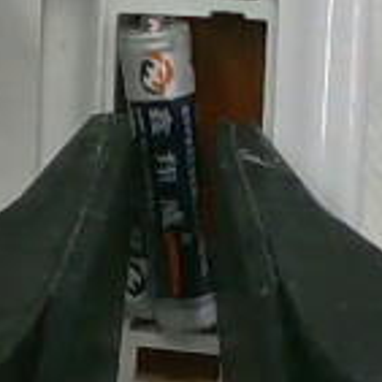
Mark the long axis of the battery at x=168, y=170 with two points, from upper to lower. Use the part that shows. x=152, y=15 and x=185, y=331
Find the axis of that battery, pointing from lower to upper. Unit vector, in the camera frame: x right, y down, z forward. x=-0.10, y=-0.98, z=-0.19
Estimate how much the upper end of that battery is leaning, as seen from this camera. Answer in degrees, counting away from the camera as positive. -10
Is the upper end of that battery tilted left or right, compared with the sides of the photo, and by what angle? 6° left
